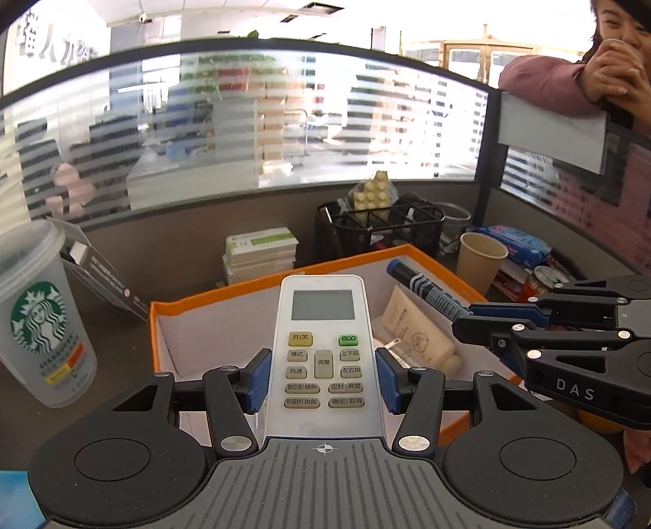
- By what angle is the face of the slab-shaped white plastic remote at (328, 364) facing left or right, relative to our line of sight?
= right by 1°
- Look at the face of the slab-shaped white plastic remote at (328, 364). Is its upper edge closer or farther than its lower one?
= farther
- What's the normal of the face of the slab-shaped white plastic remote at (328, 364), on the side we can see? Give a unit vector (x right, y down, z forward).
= [0.00, -0.79, -0.61]
